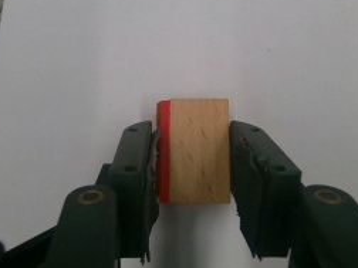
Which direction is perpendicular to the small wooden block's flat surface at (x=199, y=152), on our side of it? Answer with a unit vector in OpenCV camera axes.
[0.07, -0.12, -0.99]
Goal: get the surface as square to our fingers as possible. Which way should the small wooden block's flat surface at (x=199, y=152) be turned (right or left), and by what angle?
turn it left by 1 degree
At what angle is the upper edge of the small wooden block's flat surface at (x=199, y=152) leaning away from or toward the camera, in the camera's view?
away from the camera by 4 degrees
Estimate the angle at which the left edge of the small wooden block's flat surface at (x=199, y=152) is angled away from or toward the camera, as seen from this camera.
toward the camera by 8 degrees
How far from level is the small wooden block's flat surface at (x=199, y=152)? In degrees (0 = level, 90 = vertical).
4 degrees
